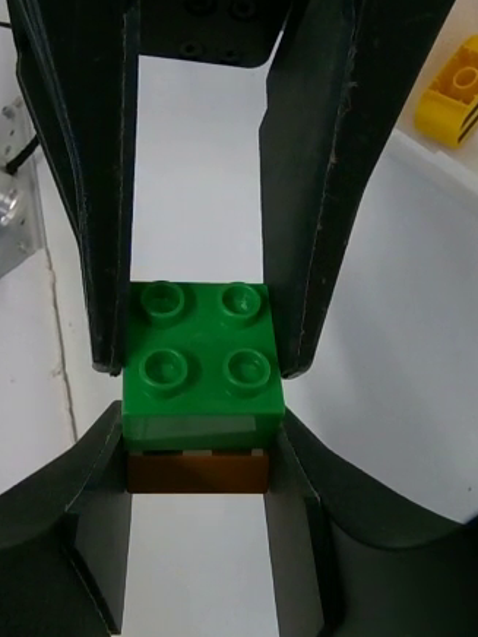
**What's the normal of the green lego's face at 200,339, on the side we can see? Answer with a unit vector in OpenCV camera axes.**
[0.12, -0.52, -0.84]

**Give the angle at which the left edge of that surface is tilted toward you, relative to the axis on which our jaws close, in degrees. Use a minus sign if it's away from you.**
4

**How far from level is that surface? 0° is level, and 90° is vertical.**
39 degrees

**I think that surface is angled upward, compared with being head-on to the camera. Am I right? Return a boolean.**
true

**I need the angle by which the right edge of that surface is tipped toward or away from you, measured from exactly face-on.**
away by 4 degrees

